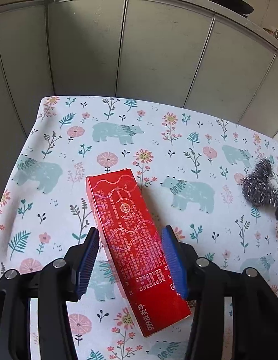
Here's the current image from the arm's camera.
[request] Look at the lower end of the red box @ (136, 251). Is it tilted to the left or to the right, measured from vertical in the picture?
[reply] Right.
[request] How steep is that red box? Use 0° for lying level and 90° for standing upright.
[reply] 1 degree.
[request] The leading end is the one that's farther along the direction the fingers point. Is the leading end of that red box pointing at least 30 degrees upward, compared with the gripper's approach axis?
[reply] Yep.
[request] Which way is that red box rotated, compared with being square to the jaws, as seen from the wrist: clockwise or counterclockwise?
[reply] CCW.
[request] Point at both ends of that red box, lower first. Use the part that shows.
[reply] (164, 331) and (110, 169)
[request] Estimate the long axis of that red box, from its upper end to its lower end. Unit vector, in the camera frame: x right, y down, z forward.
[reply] (0.32, 0.84, -0.44)
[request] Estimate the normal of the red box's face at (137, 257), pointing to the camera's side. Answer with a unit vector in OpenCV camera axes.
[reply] (0.15, -0.51, -0.85)
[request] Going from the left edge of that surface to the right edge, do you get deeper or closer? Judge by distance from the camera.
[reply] Deeper.
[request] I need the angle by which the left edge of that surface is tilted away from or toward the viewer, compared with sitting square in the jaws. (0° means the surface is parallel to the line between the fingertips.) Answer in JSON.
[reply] {"direction": "toward", "degrees": 5}
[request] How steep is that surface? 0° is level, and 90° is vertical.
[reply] 2 degrees.
